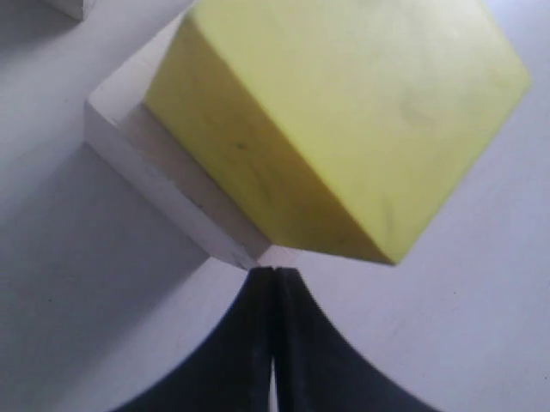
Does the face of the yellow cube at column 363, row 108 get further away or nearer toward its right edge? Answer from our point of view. further away
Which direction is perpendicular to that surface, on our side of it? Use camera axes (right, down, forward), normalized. (0.38, 0.01, -0.93)
